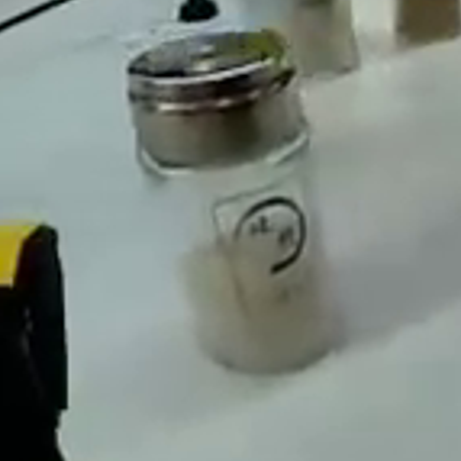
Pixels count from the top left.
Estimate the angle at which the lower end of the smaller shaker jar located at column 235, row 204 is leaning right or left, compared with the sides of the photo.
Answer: 15° right
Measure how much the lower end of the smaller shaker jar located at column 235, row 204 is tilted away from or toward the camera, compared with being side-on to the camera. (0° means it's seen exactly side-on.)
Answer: 25° away
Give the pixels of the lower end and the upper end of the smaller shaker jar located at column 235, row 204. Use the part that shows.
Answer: column 286, row 370 and column 195, row 34
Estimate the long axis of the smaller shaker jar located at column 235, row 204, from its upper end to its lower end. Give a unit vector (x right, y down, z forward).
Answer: x=0.22, y=0.87, z=0.43
